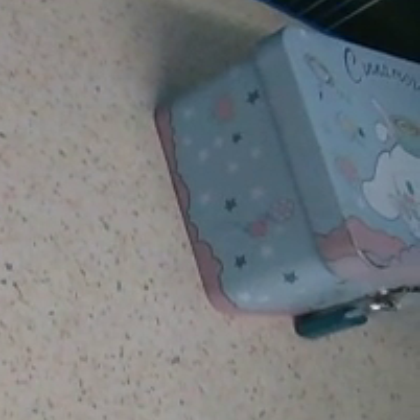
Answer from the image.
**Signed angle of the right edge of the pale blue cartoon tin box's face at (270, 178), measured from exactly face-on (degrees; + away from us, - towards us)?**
-33

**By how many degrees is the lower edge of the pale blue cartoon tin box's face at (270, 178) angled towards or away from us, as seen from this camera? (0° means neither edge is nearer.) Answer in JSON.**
{"direction": "towards", "degrees": 8}

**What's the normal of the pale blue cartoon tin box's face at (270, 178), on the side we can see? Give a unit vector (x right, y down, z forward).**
[-0.58, -0.09, -0.81]

